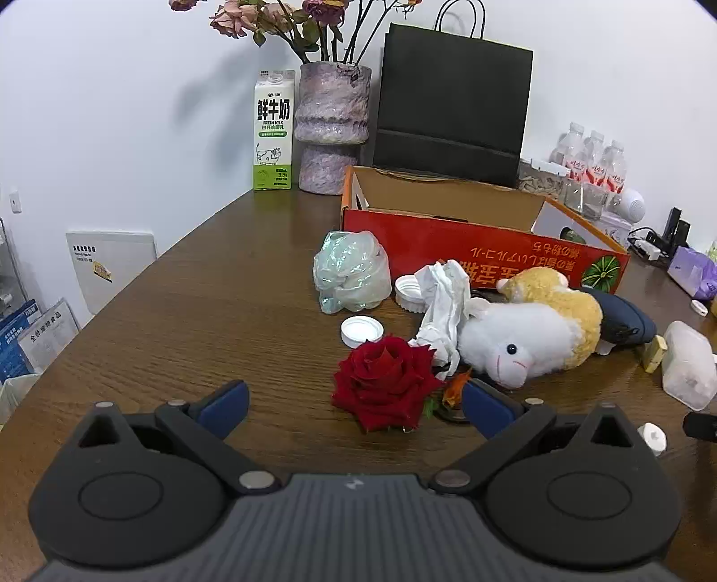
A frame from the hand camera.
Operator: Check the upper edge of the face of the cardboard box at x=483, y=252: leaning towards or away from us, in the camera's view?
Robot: towards
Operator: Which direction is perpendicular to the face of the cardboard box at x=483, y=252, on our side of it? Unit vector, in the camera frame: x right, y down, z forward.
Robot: (-0.01, 0.55, -0.83)
